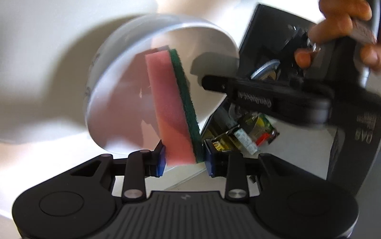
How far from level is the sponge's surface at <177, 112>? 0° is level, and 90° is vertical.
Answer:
70°
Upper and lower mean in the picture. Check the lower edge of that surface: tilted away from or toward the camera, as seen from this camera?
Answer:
Toward the camera
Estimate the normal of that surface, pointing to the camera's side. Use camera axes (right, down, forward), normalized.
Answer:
[-0.01, -0.12, -0.99]
